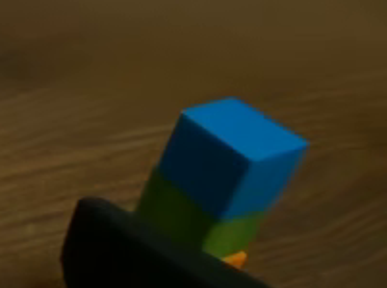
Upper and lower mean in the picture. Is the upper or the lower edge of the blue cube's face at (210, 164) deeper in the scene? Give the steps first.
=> Normal (right, down, forward): x=-0.71, y=0.18, z=-0.68
Result: The lower edge.
